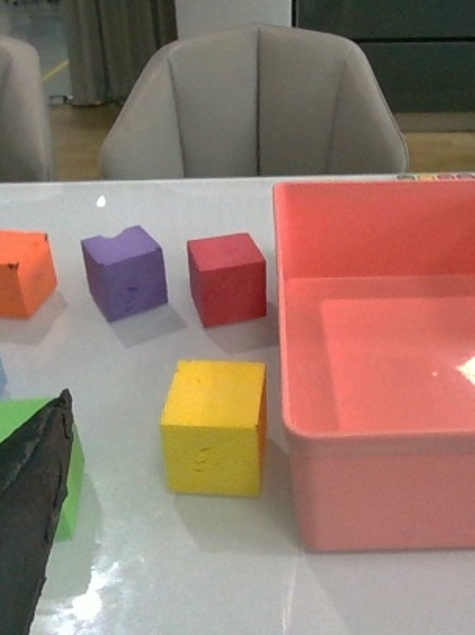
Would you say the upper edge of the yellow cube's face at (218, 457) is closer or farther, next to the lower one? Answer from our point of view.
Closer
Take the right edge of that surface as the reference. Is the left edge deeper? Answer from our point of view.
Yes
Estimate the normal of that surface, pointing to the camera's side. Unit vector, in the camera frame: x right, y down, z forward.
x=-0.12, y=0.58, z=-0.81
